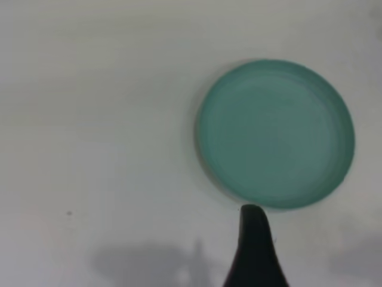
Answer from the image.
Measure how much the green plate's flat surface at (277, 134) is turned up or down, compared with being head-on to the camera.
Up by 20 degrees.
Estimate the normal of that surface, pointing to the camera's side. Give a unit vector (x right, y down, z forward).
(0.06, -0.30, -0.95)
